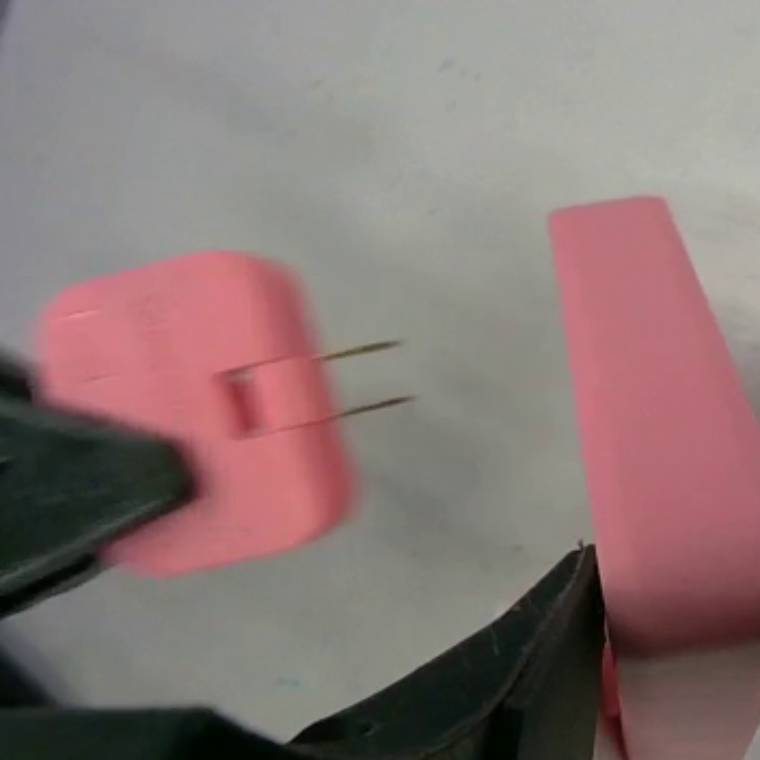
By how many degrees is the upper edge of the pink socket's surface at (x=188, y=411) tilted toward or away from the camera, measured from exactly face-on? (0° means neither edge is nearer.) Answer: Toward by 4 degrees
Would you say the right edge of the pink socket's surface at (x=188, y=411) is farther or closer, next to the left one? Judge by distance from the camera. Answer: Closer
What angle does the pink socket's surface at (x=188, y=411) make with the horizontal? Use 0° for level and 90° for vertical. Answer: 24 degrees
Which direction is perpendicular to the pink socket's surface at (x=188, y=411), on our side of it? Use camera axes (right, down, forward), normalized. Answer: [-0.42, 0.01, -0.91]
